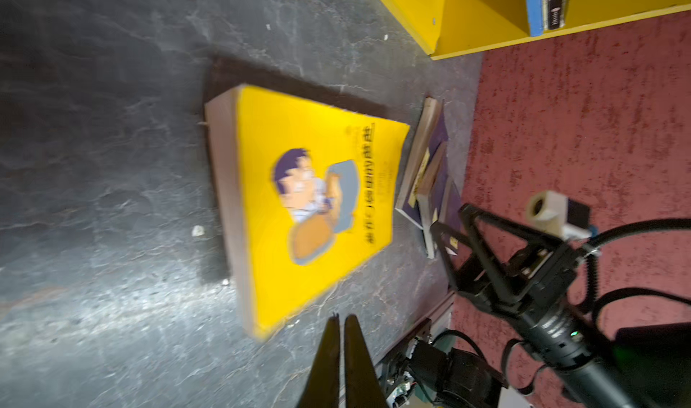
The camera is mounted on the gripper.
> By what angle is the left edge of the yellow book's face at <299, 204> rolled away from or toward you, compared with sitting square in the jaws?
52° toward.
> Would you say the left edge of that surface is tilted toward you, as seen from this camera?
Yes.
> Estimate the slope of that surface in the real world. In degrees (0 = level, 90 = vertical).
3°.
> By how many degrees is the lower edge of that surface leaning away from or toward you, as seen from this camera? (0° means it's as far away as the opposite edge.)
11° away.
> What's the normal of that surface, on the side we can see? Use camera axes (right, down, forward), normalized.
(0.80, 0.14, -0.59)
